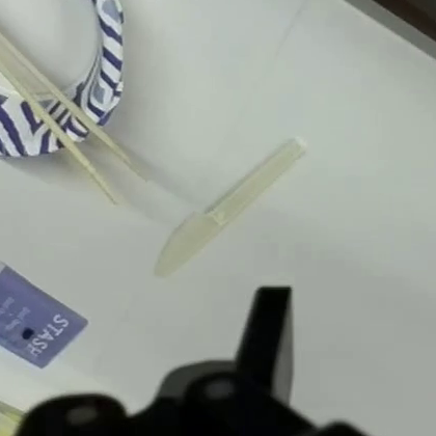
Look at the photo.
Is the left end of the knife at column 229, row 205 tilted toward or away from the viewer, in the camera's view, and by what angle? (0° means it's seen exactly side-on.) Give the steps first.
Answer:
Ends: left column 152, row 272; right column 303, row 141
Axis, right to left (right, down, forward): (-0.65, 0.58, 0.49)
Result: Away by 29°.
